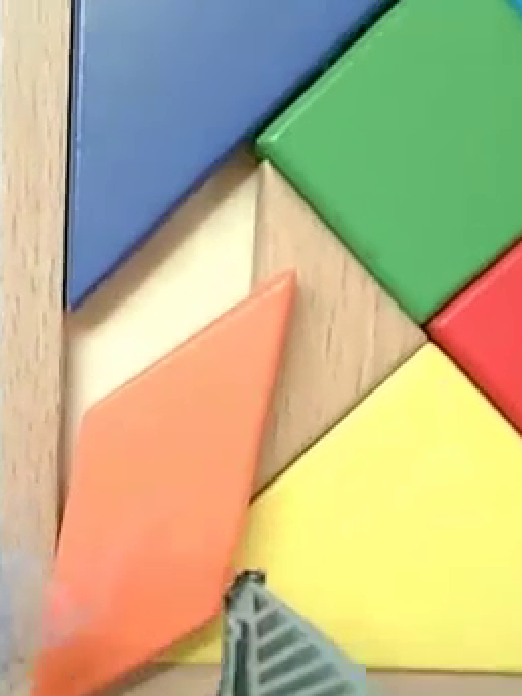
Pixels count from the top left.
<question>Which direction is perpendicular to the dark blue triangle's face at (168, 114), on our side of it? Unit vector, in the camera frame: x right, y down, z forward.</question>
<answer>x=0.10, y=-0.02, z=-1.00</answer>
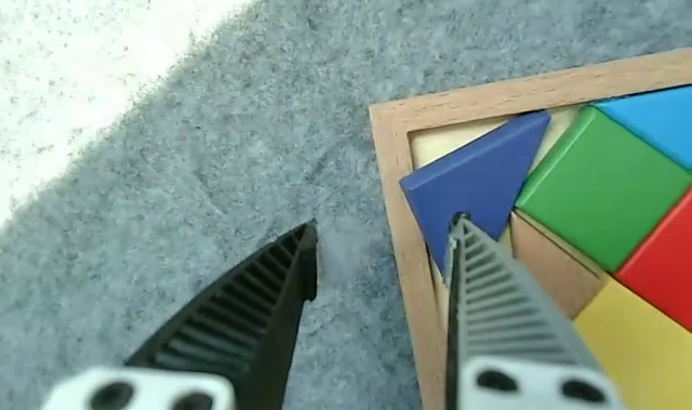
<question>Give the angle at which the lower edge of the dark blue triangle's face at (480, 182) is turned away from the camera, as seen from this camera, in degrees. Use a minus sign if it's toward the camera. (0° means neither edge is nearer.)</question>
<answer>14</answer>
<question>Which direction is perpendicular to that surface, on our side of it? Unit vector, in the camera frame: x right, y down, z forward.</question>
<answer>x=0.05, y=0.28, z=-0.96</answer>
